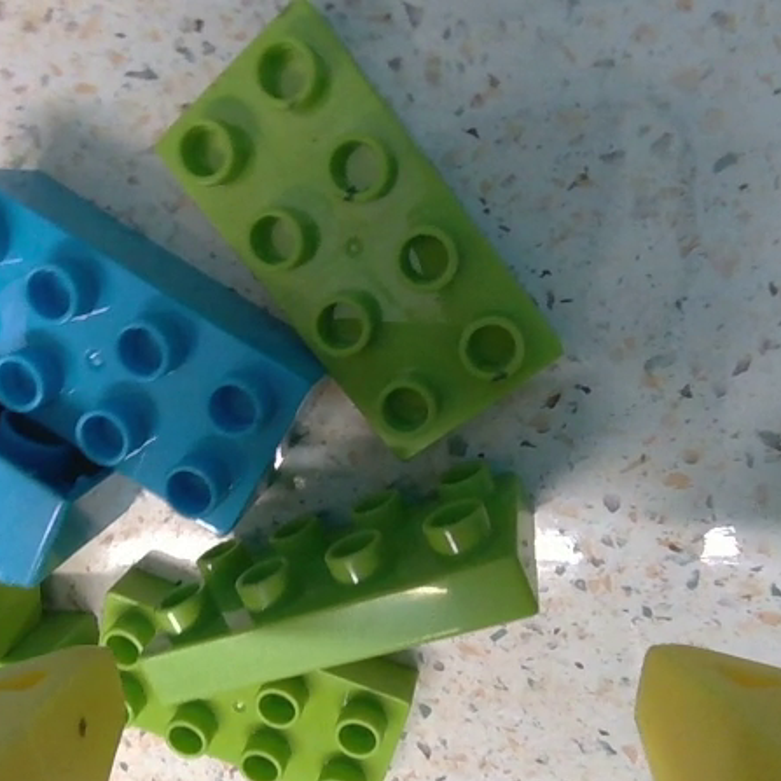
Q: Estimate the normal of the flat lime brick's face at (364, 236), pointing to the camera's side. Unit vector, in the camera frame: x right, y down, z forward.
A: [-0.17, 0.25, -0.95]
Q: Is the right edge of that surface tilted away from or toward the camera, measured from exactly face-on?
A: Toward the camera
